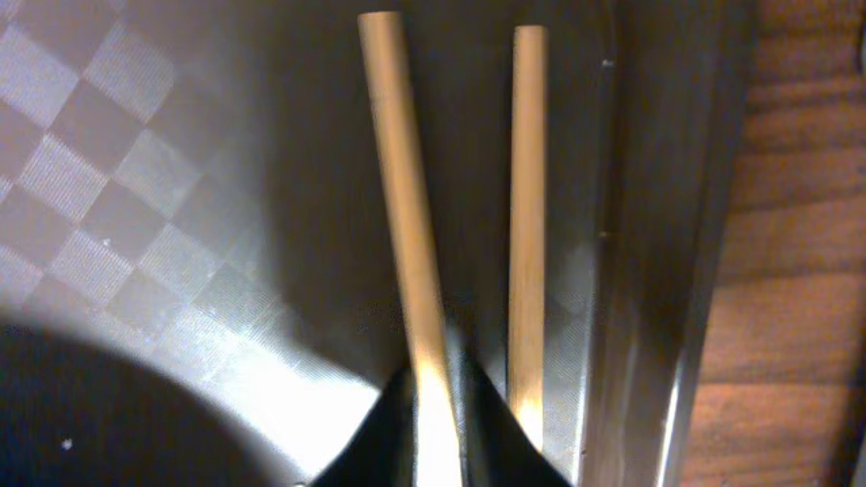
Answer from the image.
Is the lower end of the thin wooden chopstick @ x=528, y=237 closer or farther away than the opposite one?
Farther away
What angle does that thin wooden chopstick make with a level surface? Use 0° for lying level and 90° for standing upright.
3°
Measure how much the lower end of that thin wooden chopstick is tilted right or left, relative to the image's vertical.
1° left
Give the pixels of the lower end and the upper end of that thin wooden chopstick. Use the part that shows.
x=524, y=448 and x=530, y=25
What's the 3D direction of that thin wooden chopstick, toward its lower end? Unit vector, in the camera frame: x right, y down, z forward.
(0.05, 0.96, 0.27)
